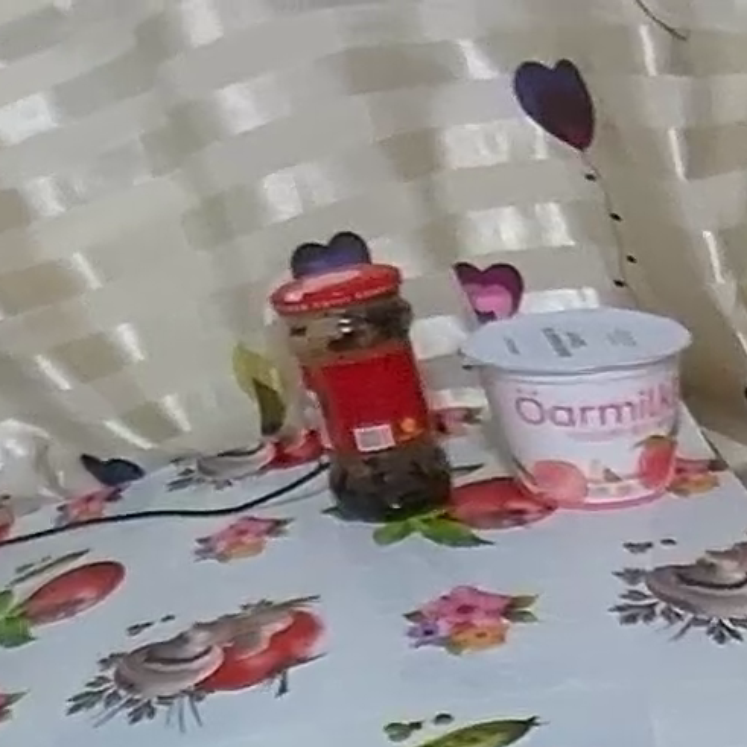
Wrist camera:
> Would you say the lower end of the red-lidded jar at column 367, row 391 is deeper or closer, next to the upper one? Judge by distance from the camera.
Deeper.
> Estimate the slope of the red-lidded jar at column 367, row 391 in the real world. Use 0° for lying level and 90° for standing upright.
89°.
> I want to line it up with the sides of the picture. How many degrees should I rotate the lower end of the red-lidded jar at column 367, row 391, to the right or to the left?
Turn it 17° left.
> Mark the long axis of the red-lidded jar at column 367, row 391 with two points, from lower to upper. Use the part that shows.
column 403, row 515 and column 327, row 270
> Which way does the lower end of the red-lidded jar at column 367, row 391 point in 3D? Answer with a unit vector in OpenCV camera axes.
(0.25, 0.93, 0.28)
